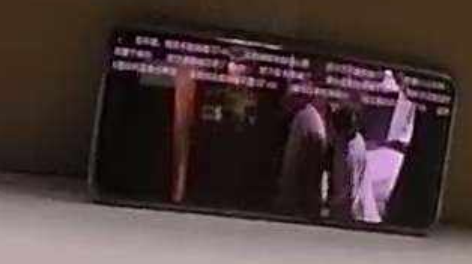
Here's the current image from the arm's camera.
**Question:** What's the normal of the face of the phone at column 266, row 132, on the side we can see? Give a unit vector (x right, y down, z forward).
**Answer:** (0.23, 0.01, -0.97)

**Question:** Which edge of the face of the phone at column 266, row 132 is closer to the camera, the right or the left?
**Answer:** the left edge

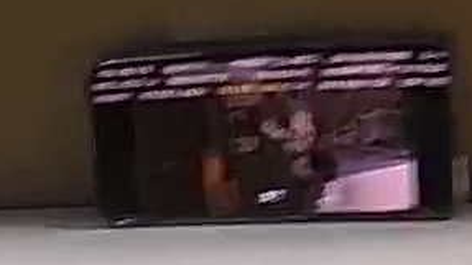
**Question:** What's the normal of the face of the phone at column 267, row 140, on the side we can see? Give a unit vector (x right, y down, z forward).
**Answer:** (-0.23, 0.00, -0.97)

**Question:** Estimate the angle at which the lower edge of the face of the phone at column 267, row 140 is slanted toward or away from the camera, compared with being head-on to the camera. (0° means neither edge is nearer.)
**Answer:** 0°

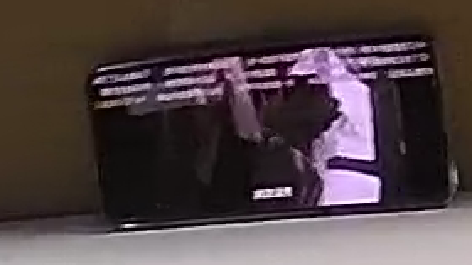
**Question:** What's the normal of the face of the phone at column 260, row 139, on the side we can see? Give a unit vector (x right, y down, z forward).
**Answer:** (-0.20, -0.01, -0.98)

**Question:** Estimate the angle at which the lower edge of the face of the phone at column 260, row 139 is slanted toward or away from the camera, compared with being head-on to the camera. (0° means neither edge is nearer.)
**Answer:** 0°

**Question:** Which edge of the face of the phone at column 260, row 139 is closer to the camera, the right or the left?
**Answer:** the right edge

